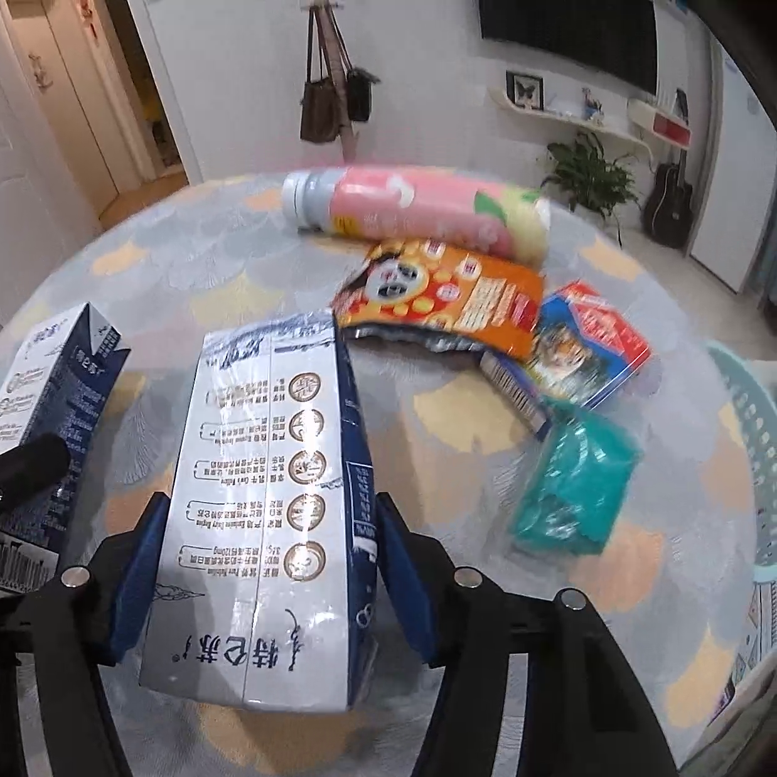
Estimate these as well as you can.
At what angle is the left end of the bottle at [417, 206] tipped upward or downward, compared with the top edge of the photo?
7° up.
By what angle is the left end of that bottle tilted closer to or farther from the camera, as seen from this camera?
14° farther.
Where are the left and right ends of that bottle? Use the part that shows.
[282, 198] and [549, 232]
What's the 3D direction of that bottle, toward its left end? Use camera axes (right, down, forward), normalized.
(-0.94, -0.26, 0.22)
